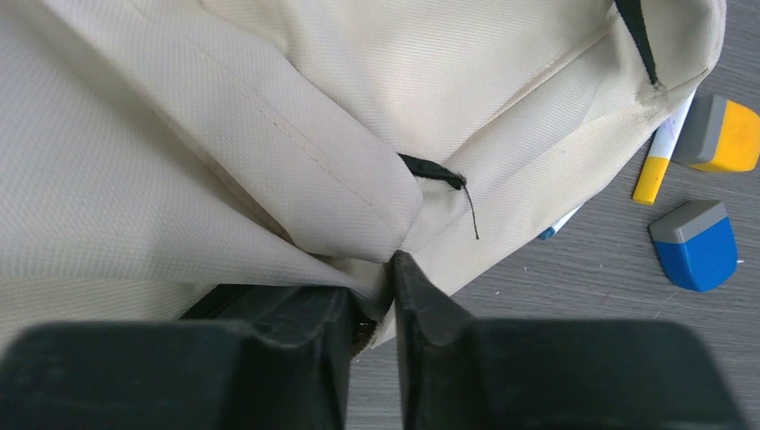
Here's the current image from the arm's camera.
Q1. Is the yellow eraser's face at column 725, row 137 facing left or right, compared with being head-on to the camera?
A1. right

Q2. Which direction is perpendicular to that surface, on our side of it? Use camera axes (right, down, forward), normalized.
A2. [0.22, 0.06, -0.97]

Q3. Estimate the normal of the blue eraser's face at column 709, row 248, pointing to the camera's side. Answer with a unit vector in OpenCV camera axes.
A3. [0.18, 0.12, -0.98]

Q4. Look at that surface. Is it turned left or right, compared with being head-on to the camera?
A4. right

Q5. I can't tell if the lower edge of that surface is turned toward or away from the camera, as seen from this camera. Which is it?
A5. away

